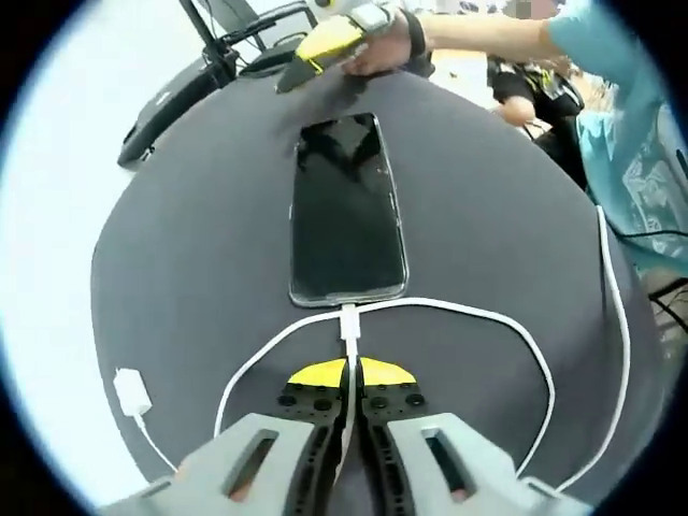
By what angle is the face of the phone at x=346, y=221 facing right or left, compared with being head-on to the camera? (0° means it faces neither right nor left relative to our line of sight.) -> Left by 13 deg.
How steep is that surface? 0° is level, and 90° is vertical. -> 1 deg.
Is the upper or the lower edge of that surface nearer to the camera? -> Lower.
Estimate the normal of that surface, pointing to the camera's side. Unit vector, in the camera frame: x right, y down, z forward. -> [-0.22, -0.31, -0.93]
